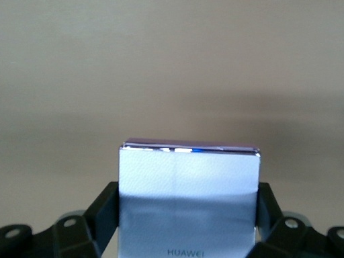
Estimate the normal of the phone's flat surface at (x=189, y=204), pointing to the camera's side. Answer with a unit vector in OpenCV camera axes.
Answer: [-0.13, 0.16, -0.98]
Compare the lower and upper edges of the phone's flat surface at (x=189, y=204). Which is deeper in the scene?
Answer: Lower.
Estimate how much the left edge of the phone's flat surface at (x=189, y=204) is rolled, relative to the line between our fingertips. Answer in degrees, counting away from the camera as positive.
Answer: 0
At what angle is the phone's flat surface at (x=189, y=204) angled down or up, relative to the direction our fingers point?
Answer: 4° up.
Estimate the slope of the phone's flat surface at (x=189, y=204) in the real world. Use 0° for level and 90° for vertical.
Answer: 7°.
